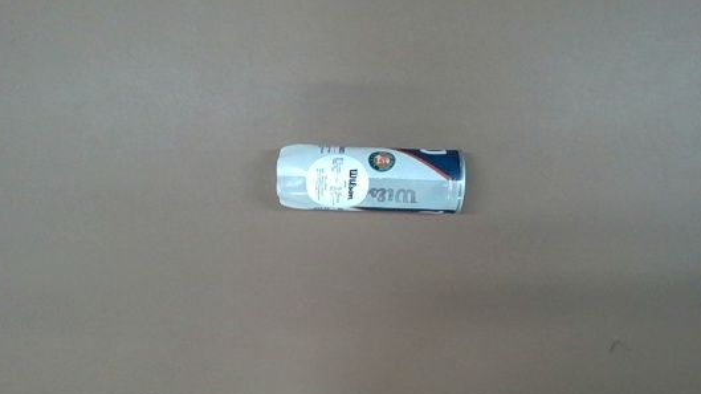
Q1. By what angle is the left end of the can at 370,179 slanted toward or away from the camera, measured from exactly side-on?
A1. Toward the camera by 3 deg.

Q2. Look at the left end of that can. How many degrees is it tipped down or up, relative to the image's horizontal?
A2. Up by 1 deg.

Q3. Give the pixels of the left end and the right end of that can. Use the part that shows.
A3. 277,177 and 465,181

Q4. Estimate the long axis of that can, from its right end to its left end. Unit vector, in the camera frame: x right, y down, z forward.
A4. x=-1.00, y=-0.02, z=-0.01

